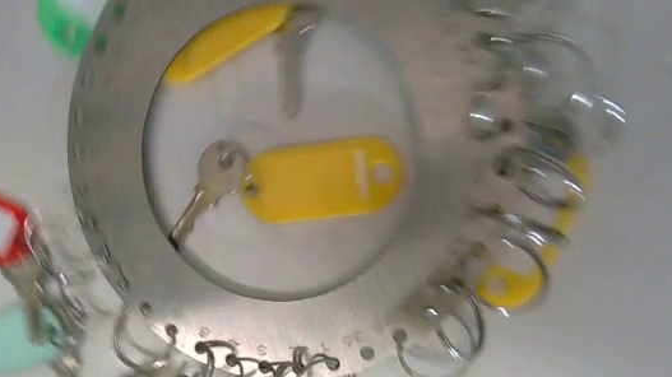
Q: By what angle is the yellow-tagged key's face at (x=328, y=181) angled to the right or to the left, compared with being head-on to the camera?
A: 5° to the left
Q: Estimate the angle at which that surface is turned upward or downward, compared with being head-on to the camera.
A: 4° upward
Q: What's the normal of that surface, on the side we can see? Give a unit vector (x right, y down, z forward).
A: x=-0.08, y=-0.06, z=-1.00
